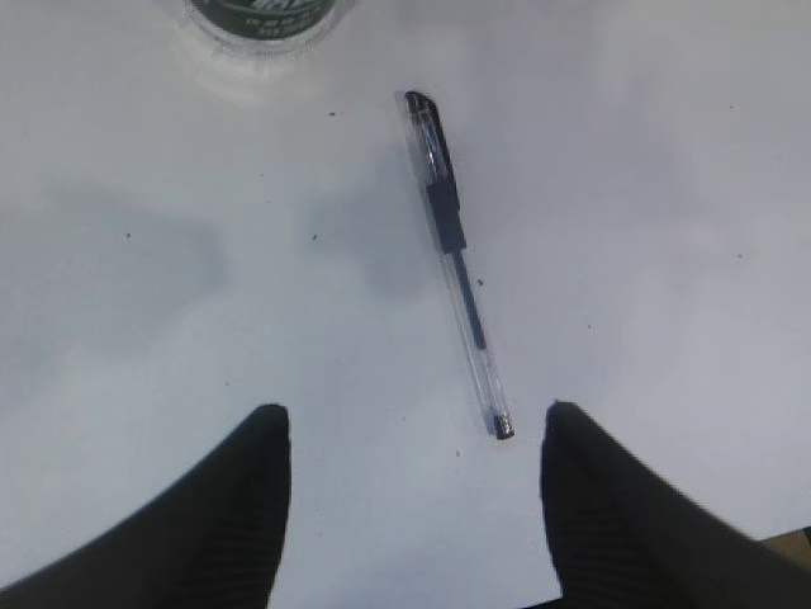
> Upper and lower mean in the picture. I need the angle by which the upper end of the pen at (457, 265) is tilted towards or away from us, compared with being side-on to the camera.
5° towards
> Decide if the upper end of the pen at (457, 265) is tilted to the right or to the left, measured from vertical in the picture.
left
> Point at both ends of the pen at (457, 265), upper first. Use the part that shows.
(416, 90) and (498, 440)
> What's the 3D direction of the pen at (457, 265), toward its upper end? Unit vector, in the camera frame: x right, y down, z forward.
(-0.24, -0.96, -0.12)
